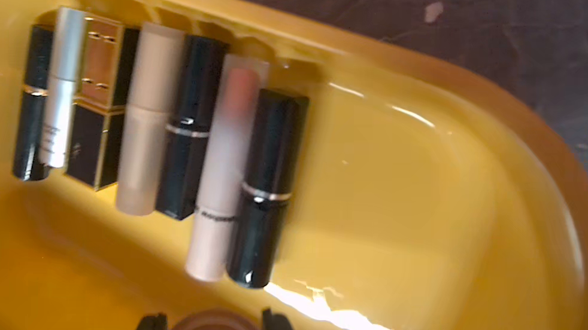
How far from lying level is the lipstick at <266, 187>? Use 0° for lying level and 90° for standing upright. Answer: 0 degrees
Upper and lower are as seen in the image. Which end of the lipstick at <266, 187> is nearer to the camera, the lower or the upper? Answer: upper
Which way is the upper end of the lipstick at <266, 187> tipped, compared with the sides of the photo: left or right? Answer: right
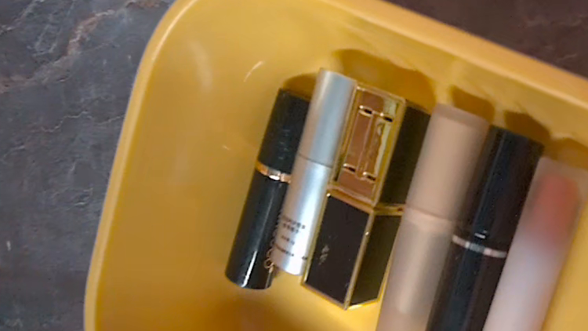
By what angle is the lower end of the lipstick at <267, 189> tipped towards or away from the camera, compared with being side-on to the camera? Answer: away by 13 degrees
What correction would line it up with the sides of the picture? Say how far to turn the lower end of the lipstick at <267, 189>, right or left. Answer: turn it right by 16 degrees
